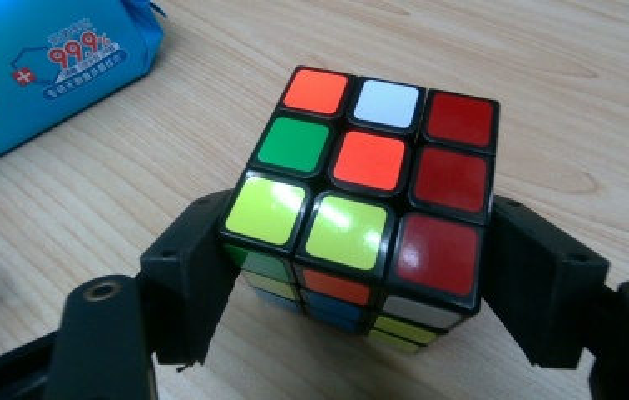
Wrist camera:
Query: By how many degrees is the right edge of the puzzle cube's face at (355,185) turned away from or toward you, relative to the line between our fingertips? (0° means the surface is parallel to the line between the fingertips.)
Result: Toward by 5°.
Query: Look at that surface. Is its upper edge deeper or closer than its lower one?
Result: Deeper.
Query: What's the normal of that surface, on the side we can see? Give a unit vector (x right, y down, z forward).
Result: x=-0.09, y=-0.46, z=-0.88
